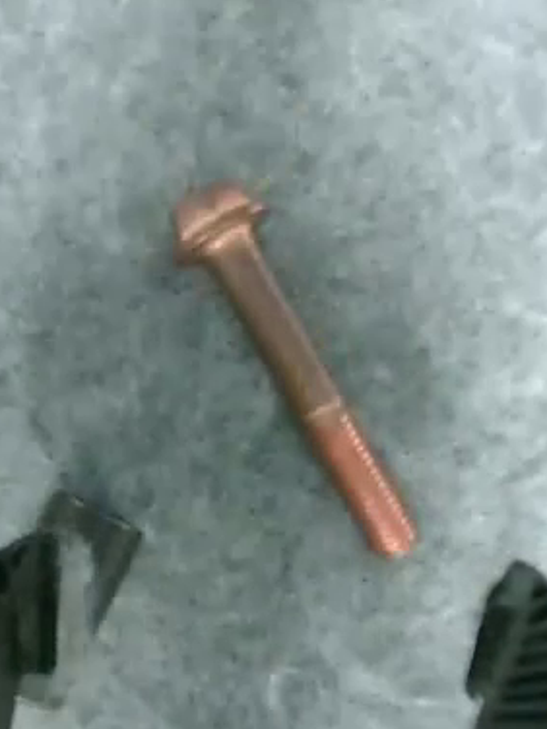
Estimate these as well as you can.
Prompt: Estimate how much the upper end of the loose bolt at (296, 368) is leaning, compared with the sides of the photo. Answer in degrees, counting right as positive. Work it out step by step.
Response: Ends: upper (193, 190); lower (403, 553)
Result: -30

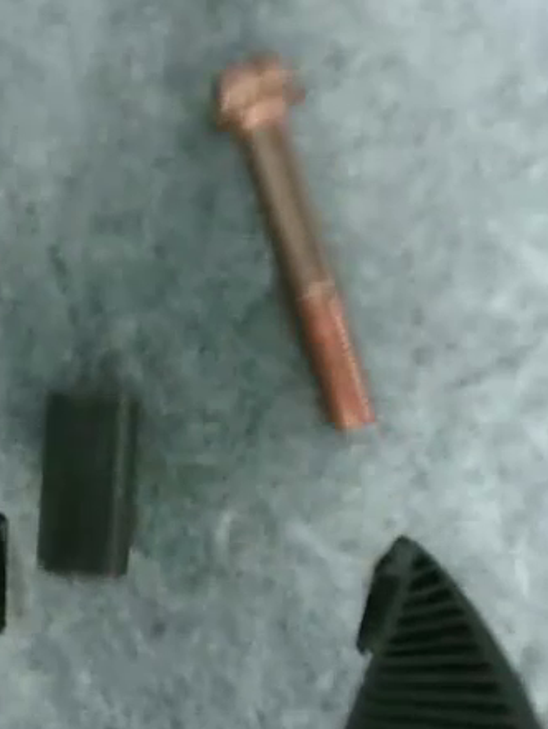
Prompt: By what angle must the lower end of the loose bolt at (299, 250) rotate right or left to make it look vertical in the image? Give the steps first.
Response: Ends: lower (355, 428); upper (242, 63)
Result: Turn it 17 degrees left

